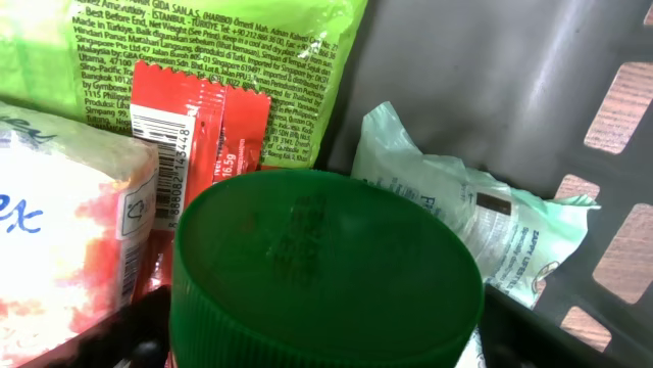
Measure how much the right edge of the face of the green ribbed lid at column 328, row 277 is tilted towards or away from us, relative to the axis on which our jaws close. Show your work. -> Normal (right, down, forward): (0.21, -0.84, -0.49)
Line between the fingertips: (1.00, 0.01, 0.00)
Result: 12° away
